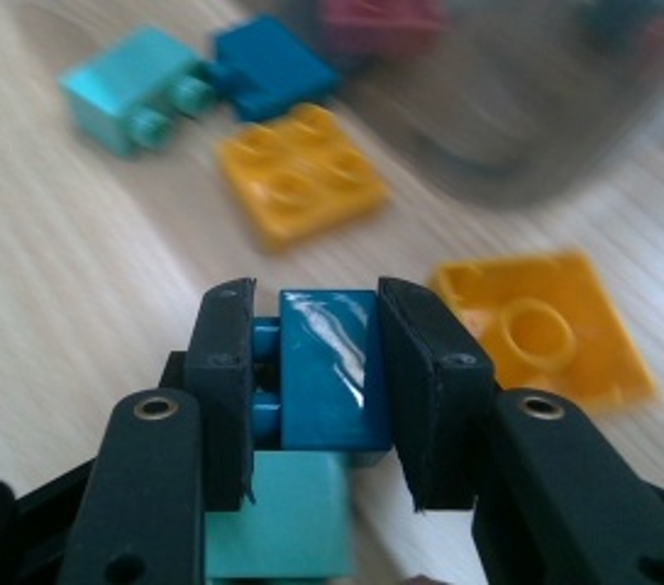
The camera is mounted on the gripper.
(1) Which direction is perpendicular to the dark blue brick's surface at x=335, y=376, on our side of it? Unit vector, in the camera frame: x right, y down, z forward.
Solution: (0.20, -0.52, -0.83)
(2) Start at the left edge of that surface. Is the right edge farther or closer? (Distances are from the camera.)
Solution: Farther
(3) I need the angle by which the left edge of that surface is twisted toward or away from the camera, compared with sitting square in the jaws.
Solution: 6 degrees toward
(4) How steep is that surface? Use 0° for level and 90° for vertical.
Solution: 4 degrees
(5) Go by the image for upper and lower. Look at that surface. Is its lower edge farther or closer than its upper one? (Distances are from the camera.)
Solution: Closer
